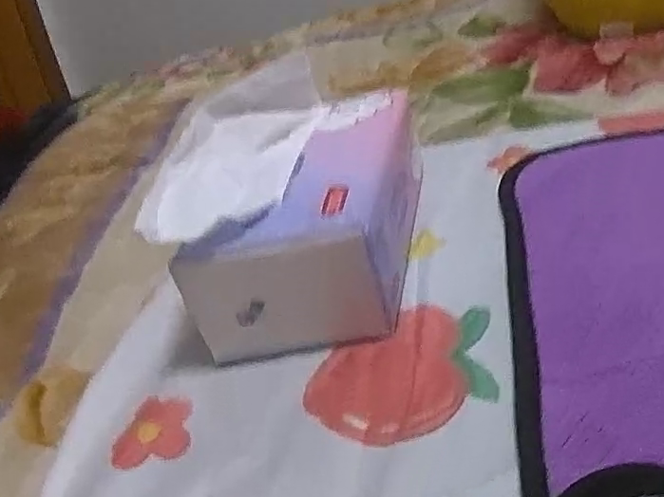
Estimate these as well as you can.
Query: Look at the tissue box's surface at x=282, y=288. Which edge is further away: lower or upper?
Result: lower
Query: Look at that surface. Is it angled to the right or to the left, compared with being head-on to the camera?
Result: left
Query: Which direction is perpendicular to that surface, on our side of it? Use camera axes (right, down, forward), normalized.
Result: [-0.19, 0.51, -0.84]
